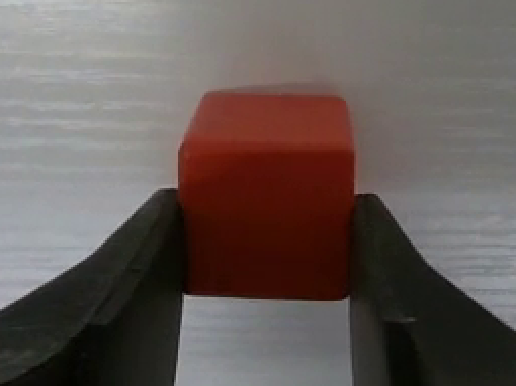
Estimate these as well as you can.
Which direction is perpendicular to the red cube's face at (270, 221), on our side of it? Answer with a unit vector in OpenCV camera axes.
[-0.06, 0.33, -0.94]
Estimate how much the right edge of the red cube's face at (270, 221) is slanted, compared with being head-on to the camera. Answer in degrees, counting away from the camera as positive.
-3
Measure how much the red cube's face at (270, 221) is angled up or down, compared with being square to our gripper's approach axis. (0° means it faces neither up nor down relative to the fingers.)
up by 36 degrees
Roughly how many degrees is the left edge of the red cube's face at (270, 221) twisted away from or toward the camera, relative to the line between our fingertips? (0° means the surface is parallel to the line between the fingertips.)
0 degrees
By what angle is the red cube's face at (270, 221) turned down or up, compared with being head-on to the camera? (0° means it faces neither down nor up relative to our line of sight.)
down by 22 degrees
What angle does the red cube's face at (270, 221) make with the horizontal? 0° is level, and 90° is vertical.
4 degrees
